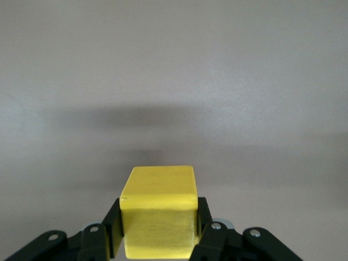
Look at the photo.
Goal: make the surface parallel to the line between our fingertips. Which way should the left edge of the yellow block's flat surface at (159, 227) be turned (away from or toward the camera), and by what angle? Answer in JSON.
{"turn": "toward", "degrees": 1}
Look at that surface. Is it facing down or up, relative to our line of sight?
Down.
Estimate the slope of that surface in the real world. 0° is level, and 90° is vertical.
8 degrees.
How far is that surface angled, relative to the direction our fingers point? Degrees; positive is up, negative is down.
-5
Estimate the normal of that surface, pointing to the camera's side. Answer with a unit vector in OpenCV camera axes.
(0.00, 0.20, -0.98)
